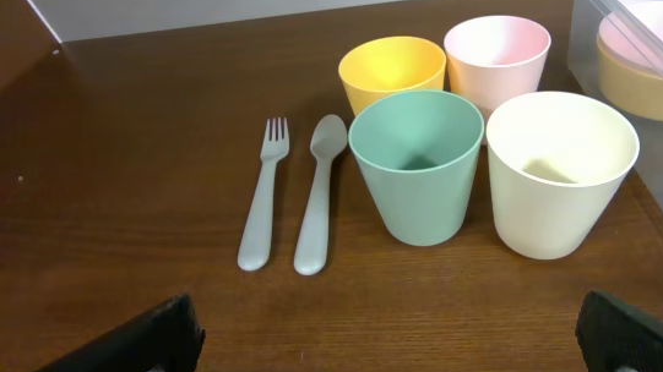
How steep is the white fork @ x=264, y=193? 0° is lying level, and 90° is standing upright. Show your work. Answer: Ends: upper x=279, y=118; lower x=249, y=271
Axis, lower to upper (right, down, forward): [0.03, -0.72, 0.70]
Up: [-0.23, -0.68, -0.70]
Result: 0°
